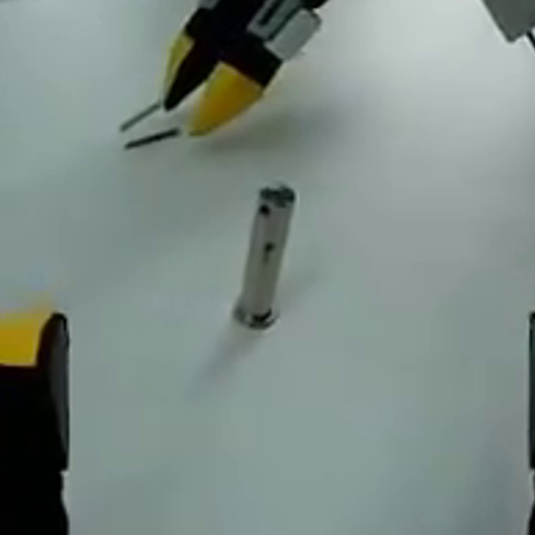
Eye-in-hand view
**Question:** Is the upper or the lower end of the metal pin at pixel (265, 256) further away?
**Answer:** lower

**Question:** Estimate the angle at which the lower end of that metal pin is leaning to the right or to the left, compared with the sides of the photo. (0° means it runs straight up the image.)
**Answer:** 11° left

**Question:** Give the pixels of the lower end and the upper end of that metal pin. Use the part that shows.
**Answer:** (251, 326) and (278, 185)

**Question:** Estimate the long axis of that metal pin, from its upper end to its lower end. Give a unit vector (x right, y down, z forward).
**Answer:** [-0.15, 0.76, 0.63]

